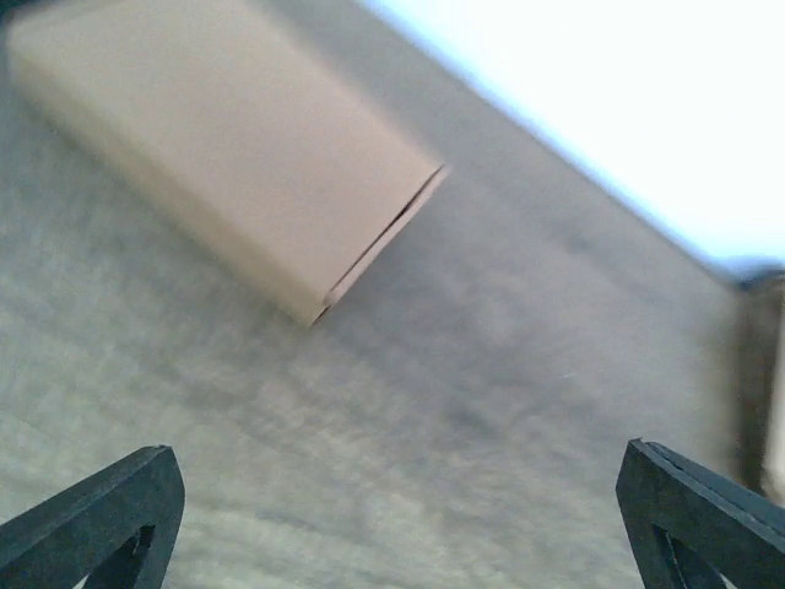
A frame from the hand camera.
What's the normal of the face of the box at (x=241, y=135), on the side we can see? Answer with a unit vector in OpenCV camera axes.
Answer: (0.43, -0.37, -0.82)
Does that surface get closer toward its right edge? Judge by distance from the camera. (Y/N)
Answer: N
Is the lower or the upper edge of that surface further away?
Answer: the upper edge
